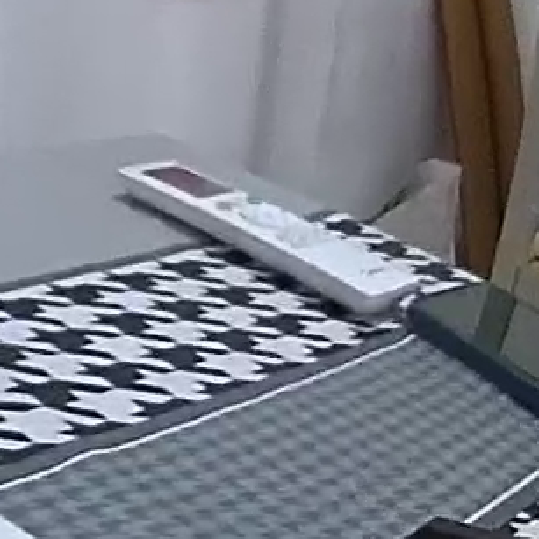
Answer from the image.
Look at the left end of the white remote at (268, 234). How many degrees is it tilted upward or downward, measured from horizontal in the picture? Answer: up by 26 deg
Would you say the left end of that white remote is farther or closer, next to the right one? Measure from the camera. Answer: farther
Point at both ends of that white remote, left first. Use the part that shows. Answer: (121, 164) and (412, 309)
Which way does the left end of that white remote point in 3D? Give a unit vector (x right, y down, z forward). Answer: x=-0.76, y=-0.38, z=0.53
